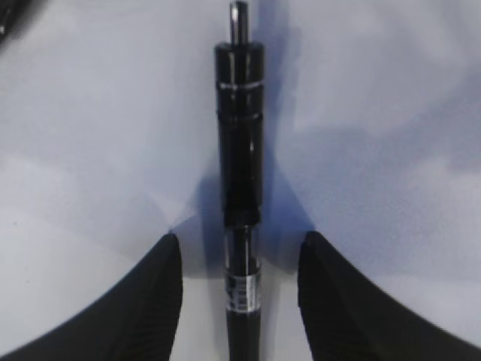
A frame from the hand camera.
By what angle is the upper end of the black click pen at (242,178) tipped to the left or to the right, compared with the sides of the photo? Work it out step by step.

Ends: upper (239,1); lower (244,360)
Result: 1° to the left.

